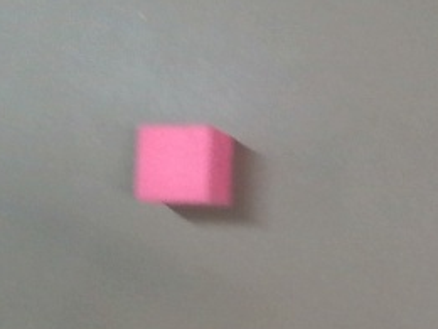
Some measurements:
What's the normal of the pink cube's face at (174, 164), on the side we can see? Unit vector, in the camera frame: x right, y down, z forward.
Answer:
[-0.34, -0.13, -0.93]
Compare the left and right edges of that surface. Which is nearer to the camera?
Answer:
the right edge
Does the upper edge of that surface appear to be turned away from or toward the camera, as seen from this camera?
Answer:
away from the camera
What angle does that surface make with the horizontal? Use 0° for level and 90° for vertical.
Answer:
3 deg
